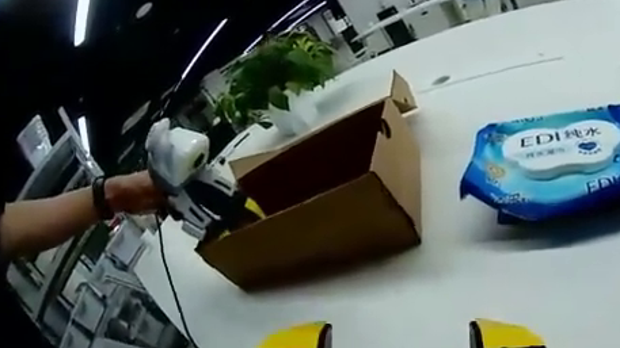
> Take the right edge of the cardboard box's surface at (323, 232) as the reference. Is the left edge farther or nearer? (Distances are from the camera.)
Farther.
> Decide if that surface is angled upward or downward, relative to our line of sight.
Downward.
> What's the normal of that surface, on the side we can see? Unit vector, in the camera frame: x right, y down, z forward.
x=-0.27, y=0.60, z=-0.75
